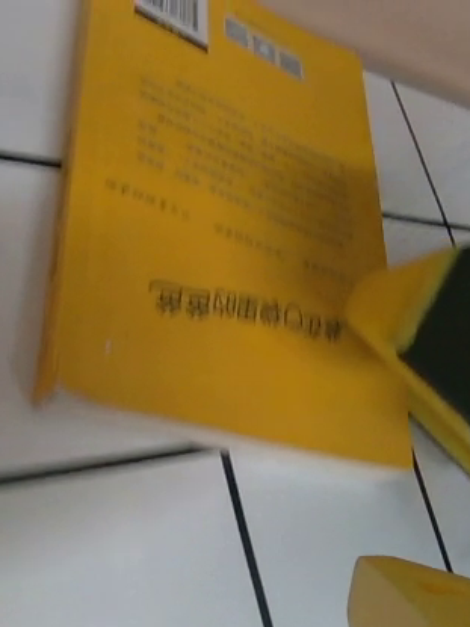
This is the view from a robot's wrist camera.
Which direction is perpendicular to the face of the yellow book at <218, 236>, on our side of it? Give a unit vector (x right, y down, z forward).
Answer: (0.63, -0.38, -0.68)
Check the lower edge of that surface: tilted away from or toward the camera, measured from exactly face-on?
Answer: Toward
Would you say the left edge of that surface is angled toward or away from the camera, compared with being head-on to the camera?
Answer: Toward
